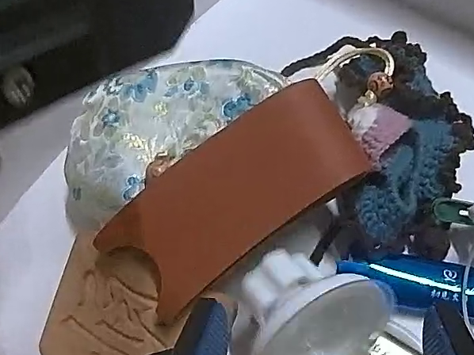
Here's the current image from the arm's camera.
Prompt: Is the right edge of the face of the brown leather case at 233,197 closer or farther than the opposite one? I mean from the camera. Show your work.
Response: Normal (right, down, forward): (-0.14, -0.31, -0.94)
Result: Closer

